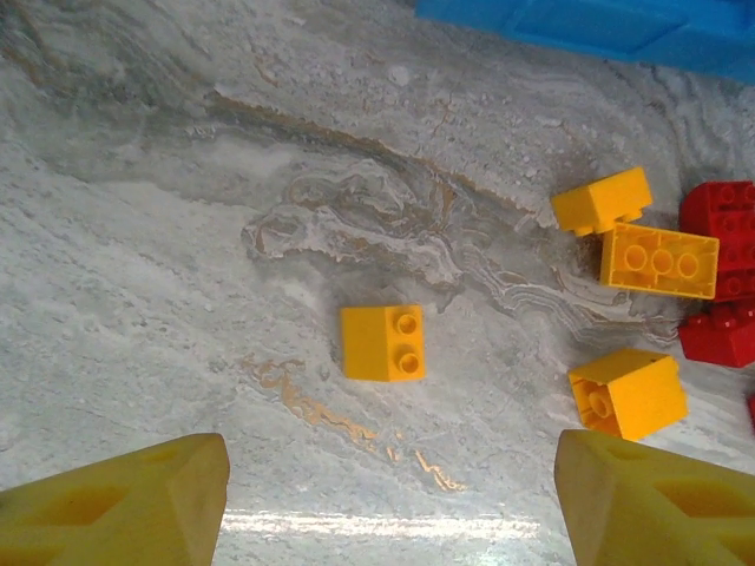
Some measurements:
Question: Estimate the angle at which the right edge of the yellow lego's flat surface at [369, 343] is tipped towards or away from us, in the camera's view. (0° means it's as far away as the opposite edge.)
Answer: towards by 48°

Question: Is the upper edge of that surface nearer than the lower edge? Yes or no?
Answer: yes

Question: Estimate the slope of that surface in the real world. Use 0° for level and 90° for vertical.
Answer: 58°

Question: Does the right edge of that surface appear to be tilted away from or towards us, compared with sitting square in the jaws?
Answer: towards

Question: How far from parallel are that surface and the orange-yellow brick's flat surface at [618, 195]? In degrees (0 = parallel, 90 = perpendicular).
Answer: 58°

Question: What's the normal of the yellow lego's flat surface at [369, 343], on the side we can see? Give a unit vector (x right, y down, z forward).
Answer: x=-0.72, y=0.08, z=-0.69

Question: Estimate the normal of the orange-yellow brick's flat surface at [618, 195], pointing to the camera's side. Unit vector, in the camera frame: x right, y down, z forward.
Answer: x=0.20, y=0.01, z=-0.98

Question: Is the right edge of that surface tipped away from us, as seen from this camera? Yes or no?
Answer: yes

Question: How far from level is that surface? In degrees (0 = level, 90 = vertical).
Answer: 1°

